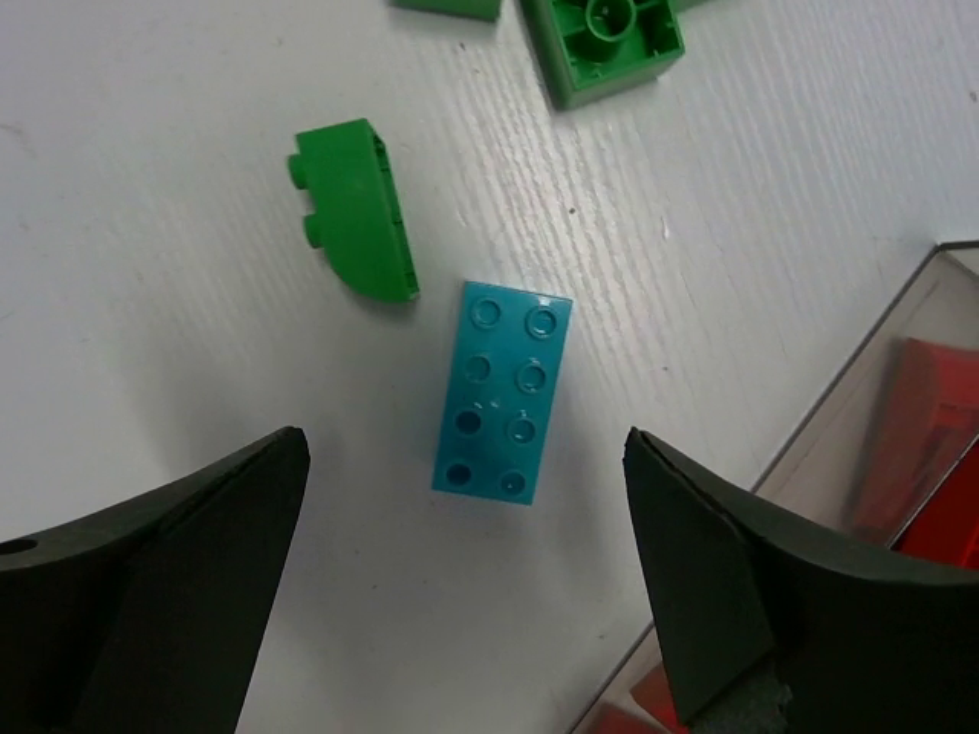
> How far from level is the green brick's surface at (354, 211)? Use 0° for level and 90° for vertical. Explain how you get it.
Normal (right, down, forward): (-0.01, 0.18, -0.98)
Up: (0.03, 0.15, -0.99)
Result: 3°.
